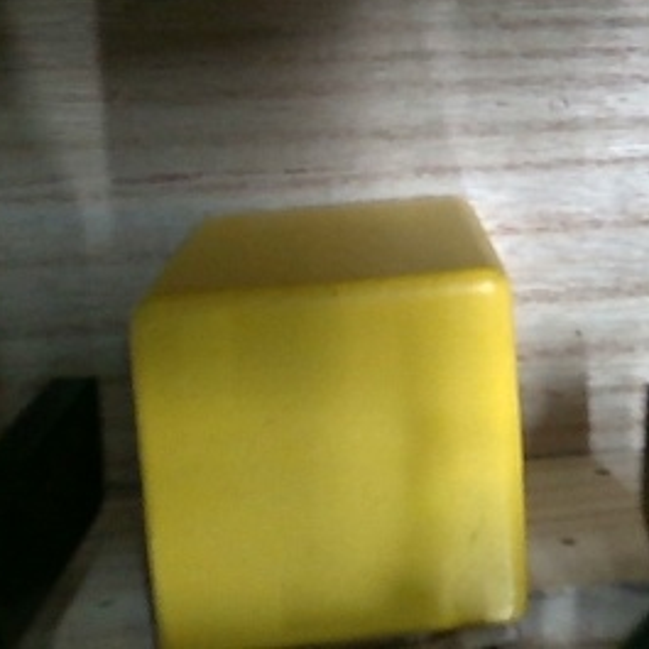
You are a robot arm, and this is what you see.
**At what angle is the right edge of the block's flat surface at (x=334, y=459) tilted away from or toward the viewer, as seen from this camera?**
toward by 1°

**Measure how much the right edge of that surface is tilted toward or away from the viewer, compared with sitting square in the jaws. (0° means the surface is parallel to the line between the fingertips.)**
away by 5°

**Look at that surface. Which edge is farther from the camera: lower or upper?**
lower

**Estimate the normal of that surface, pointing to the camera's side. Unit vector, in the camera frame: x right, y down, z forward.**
(-0.03, 0.30, -0.95)

